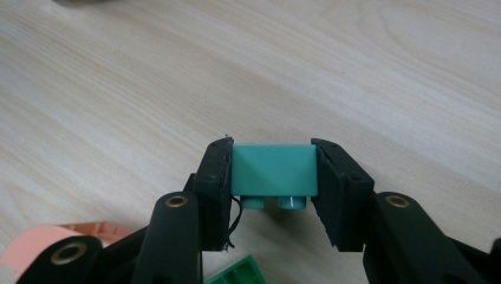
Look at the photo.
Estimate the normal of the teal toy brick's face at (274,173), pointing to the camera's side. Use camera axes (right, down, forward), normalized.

[0.03, -0.22, -0.97]

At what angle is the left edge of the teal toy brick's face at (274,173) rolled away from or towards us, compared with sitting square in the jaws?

Towards by 1 degree

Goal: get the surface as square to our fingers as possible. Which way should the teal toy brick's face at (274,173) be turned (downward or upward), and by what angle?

Turn it down by 31 degrees

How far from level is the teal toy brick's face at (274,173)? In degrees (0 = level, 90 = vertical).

7 degrees

